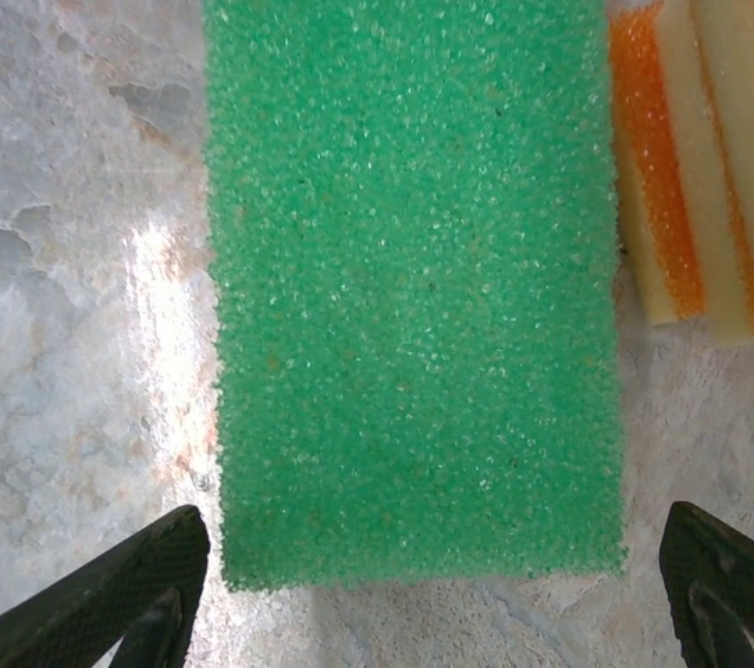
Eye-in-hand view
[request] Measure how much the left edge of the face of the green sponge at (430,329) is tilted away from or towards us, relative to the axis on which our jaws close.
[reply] 7 degrees towards
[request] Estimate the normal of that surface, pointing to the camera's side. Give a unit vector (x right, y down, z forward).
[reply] x=0.02, y=-0.03, z=-1.00
